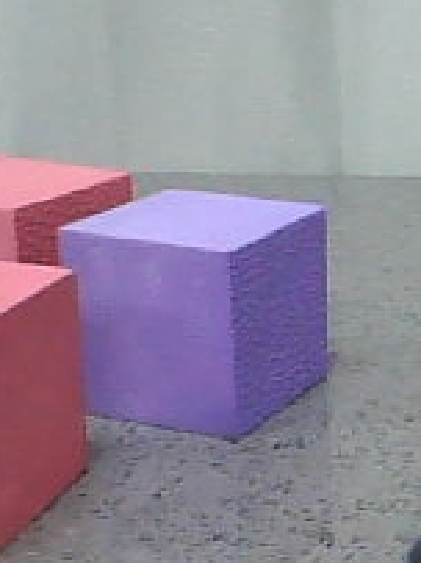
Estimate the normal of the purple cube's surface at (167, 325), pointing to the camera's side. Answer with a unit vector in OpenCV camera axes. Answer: x=-0.52, y=0.28, z=-0.81
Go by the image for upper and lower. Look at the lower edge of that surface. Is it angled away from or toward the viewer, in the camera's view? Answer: Away
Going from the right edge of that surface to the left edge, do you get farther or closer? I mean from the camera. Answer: Farther
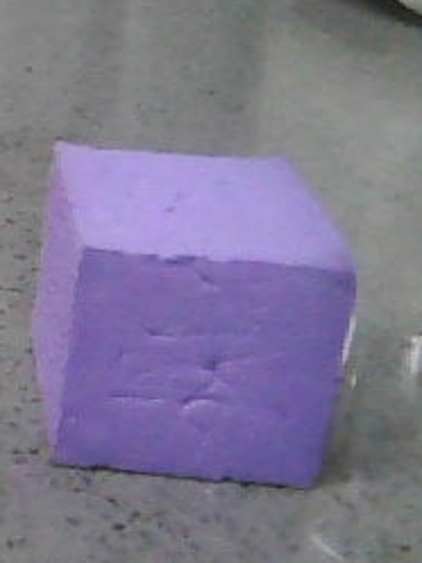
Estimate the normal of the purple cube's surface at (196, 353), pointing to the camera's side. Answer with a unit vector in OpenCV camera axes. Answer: x=0.20, y=0.46, z=-0.86
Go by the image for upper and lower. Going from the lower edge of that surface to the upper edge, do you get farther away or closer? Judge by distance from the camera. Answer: Closer
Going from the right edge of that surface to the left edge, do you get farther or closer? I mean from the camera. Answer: Closer
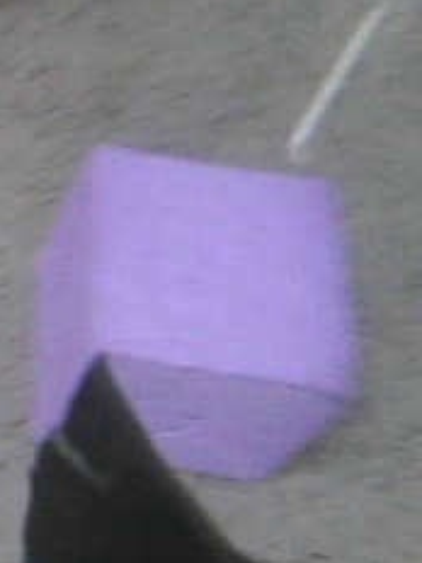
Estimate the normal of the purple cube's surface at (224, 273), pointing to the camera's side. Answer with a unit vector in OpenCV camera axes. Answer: x=0.34, y=-0.49, z=-0.80
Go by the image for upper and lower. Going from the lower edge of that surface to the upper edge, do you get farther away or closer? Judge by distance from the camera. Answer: Farther away
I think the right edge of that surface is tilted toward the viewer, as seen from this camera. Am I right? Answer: Nope
